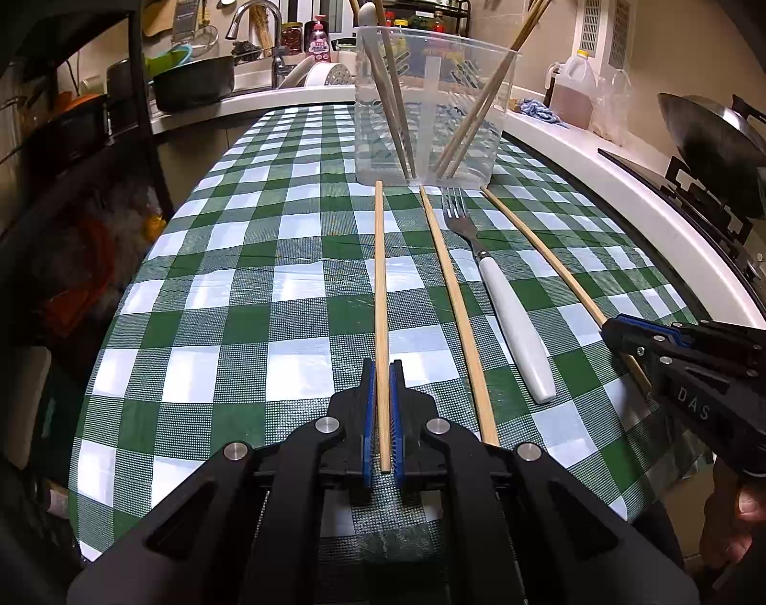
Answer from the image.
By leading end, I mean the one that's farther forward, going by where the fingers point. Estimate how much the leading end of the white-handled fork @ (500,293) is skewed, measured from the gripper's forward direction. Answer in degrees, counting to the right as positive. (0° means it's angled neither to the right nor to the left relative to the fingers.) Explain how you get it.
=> Ends: upper (441,189); lower (549,401)
Axis, lower to upper (right, down, forward): (-0.07, -0.69, 0.72)
Fingers: (-0.01, -0.29, 0.96)
Result: -4
